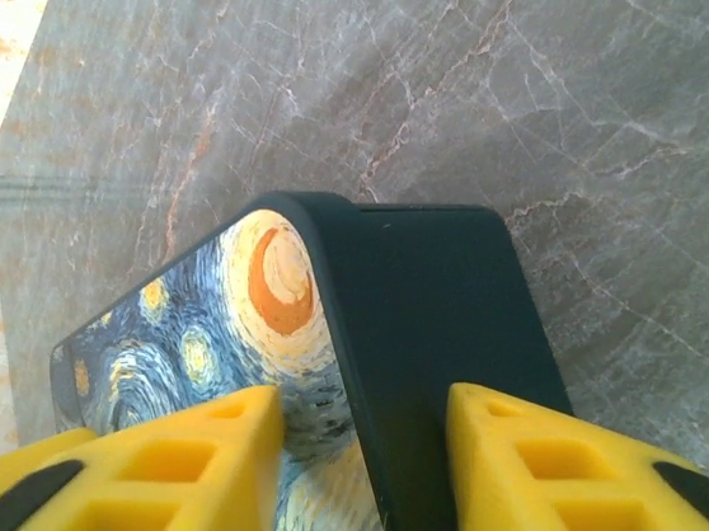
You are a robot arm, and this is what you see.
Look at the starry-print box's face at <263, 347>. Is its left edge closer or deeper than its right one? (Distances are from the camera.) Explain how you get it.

Normal (right, down, forward): [-0.70, 0.10, -0.71]
Result: deeper

